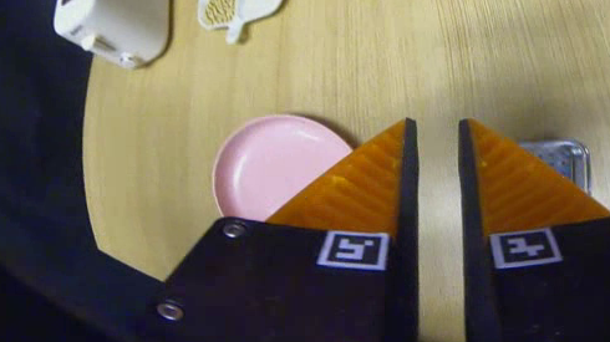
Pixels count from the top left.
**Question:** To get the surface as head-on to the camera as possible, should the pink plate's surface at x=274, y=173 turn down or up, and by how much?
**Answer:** turn it up by 2 degrees

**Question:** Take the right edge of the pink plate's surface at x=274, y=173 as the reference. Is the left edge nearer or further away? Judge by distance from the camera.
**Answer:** further away

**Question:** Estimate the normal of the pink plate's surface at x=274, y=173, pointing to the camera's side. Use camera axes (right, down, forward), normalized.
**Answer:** x=-0.48, y=0.03, z=-0.87

